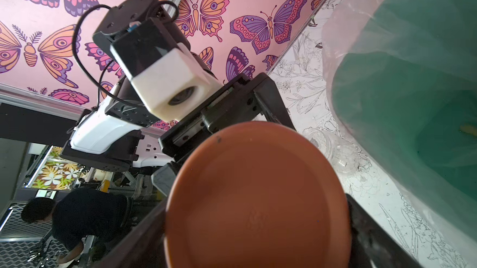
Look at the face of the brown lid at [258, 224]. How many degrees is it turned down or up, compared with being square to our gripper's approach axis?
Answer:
up by 40°
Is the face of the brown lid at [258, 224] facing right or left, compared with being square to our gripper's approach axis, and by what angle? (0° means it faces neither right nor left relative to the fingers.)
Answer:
0°
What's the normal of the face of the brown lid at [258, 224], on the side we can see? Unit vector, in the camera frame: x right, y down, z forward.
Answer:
[-0.10, -0.07, -0.99]
